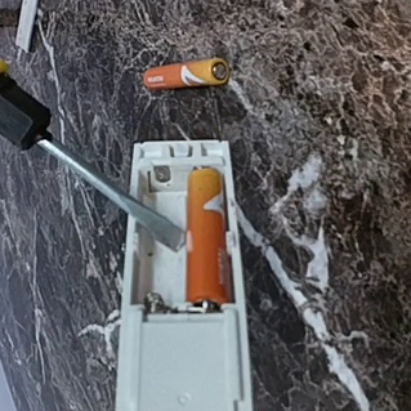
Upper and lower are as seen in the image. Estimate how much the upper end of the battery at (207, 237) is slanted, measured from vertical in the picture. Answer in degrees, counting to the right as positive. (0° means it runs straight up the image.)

0

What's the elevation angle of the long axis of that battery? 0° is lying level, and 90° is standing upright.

29 degrees

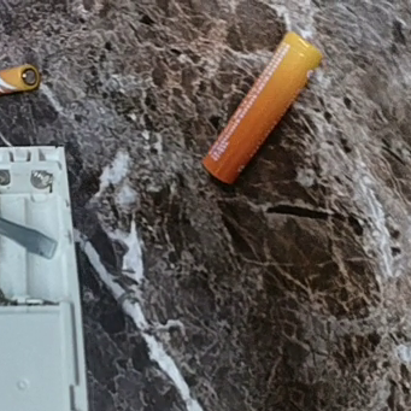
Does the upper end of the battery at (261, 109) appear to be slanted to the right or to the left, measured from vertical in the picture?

right

